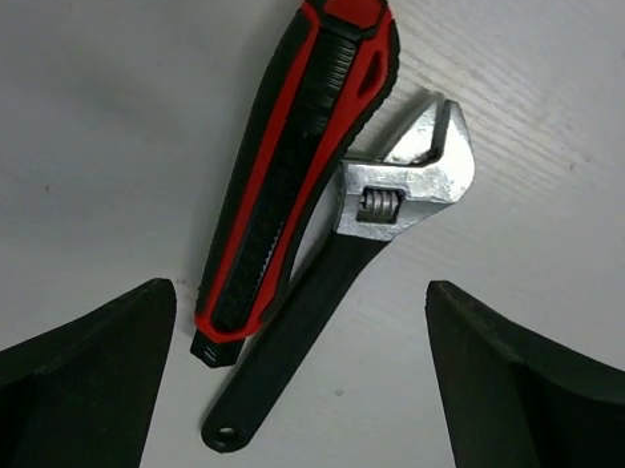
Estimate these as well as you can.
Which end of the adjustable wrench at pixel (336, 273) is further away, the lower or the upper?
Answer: lower
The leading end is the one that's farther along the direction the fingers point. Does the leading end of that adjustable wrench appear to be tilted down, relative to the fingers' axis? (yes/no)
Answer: no
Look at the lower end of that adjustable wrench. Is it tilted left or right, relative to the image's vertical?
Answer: left
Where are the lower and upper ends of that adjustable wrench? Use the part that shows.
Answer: (206, 445) and (461, 106)
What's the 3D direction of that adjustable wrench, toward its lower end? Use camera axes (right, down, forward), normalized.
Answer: x=-0.54, y=0.77, z=0.35
